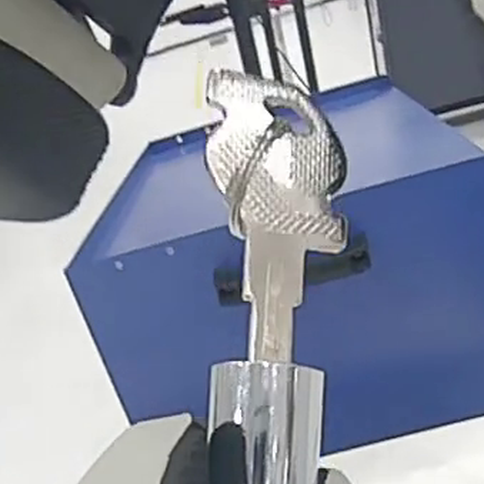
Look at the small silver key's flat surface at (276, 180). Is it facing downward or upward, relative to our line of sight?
Up
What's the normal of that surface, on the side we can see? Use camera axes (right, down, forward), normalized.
[-0.03, -0.31, -0.95]
